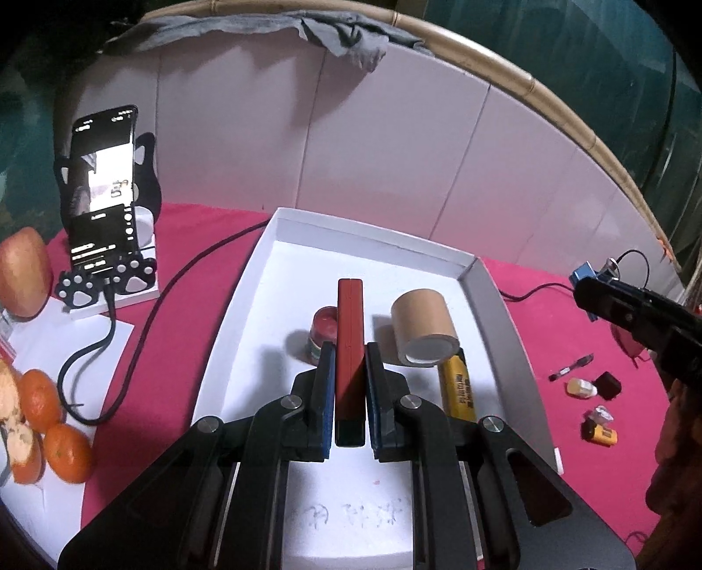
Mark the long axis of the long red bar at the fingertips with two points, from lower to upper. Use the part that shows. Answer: (x=349, y=446) and (x=351, y=279)
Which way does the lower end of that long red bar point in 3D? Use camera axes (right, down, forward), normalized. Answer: x=0.00, y=0.82, z=-0.57
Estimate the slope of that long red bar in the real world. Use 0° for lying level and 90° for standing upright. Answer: 12°
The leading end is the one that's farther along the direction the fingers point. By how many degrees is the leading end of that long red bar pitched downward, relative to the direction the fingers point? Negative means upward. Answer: -40
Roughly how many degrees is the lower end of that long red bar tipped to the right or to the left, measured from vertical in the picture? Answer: 0°
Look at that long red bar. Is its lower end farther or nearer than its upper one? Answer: Nearer
